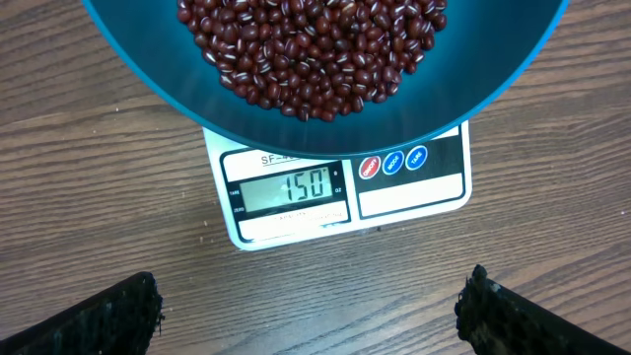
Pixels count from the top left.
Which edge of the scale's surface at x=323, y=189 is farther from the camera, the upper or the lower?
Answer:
The lower edge
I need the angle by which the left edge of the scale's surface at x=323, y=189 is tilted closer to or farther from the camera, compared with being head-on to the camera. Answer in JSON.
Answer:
{"direction": "closer", "degrees": 6}
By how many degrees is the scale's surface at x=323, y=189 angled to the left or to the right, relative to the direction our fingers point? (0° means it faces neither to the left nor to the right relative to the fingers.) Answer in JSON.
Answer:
{"direction": "right", "degrees": 5}
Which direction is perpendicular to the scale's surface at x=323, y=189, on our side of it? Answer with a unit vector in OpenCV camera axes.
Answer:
(0.08, 0.23, -0.97)
